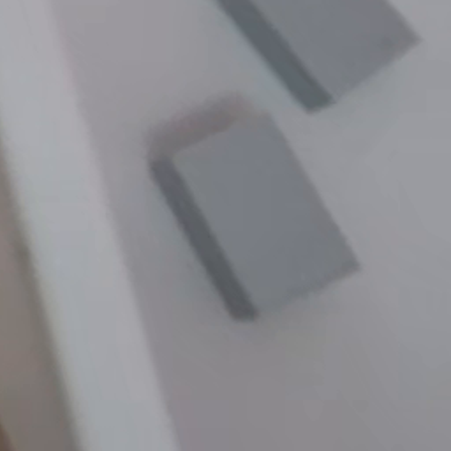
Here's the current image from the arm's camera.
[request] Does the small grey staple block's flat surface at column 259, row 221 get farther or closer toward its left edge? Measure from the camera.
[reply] closer
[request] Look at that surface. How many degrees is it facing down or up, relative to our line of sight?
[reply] 6 degrees up
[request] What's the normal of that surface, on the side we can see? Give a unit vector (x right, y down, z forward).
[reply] [0.44, -0.08, -0.89]
